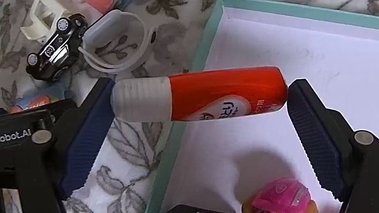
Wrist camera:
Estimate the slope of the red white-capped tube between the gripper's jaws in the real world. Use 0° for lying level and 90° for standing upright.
16 deg

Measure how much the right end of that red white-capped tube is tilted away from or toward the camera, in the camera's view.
Away from the camera by 4 deg

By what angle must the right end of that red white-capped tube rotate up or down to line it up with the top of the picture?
Turn it down by 6 deg

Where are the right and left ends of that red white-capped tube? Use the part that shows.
column 286, row 85 and column 111, row 103

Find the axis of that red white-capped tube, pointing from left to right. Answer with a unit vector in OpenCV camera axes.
[0.99, -0.10, 0.03]

